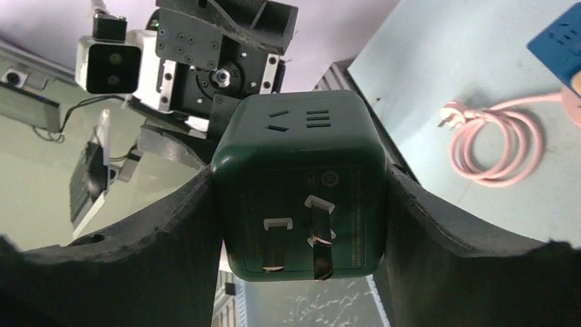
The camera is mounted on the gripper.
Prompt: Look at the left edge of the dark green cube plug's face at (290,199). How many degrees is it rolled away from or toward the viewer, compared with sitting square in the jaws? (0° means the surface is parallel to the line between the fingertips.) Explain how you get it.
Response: Normal (right, down, forward): x=-0.05, y=0.43, z=-0.90
Line between the fingertips: x=1.00, y=-0.01, z=-0.05
Result: 0°

